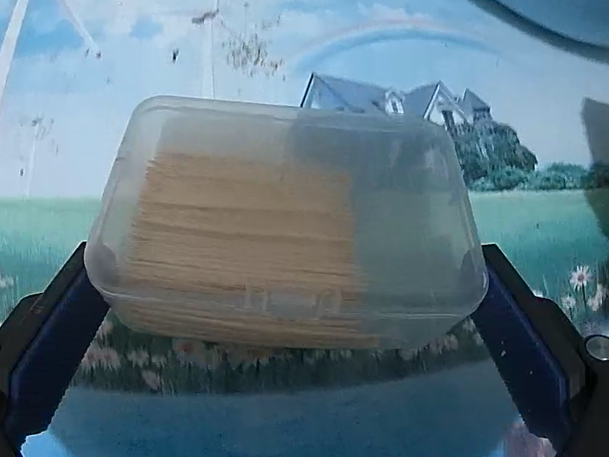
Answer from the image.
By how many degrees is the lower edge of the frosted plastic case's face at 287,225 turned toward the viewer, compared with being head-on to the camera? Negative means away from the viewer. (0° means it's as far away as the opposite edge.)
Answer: 26
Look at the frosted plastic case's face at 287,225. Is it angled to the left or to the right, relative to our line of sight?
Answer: right
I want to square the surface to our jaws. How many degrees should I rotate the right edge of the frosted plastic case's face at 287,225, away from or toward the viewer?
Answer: turn it toward the viewer by 8°
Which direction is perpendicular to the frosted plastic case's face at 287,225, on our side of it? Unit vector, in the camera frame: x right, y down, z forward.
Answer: x=0.18, y=-0.42, z=-0.89
